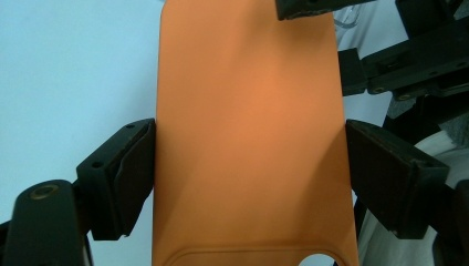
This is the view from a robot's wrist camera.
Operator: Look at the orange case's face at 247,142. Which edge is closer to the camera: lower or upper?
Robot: Lower.
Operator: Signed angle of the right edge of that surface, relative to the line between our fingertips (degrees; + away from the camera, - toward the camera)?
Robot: 1
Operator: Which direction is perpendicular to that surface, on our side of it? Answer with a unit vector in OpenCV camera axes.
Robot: x=0.01, y=-0.18, z=-0.98
